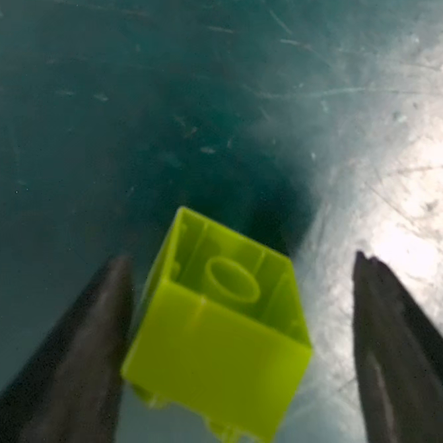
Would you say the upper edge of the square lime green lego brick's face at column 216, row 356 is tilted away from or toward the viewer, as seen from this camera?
Toward the viewer.
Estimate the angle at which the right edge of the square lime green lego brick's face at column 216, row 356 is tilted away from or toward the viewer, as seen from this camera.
Away from the viewer by 1 degree.
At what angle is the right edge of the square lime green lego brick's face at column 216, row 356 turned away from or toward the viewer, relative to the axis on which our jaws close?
Away from the viewer by 4 degrees.
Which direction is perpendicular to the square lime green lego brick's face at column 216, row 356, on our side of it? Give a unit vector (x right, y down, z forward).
x=0.01, y=0.38, z=-0.93
